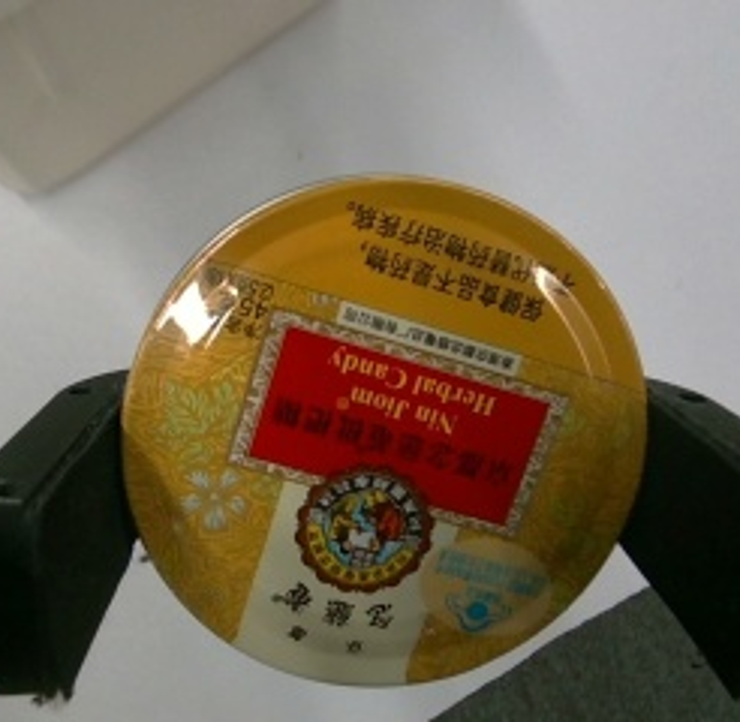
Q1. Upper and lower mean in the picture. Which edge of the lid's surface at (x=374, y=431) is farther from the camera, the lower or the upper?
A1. Lower.

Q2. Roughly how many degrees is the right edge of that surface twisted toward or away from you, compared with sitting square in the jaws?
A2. 1° away.

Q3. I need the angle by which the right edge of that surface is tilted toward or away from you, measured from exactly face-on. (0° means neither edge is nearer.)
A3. 7° away.

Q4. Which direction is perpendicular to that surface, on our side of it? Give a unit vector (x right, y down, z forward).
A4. x=0.11, y=0.16, z=-0.98

